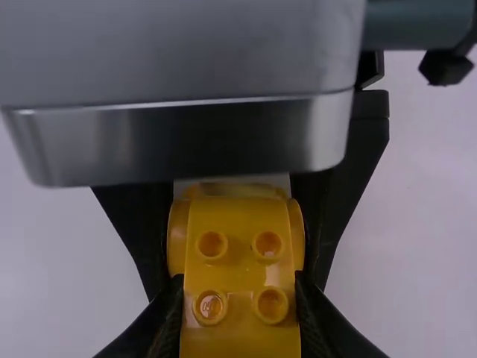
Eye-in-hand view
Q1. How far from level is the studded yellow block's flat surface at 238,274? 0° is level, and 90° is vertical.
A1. 3°

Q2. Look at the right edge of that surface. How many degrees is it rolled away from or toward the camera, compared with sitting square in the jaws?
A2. 3° away

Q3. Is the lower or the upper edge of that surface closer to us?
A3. lower

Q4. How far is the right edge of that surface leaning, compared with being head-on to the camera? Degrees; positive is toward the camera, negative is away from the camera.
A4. -2

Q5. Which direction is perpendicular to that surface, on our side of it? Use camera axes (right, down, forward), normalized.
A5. [0.04, -0.54, -0.84]

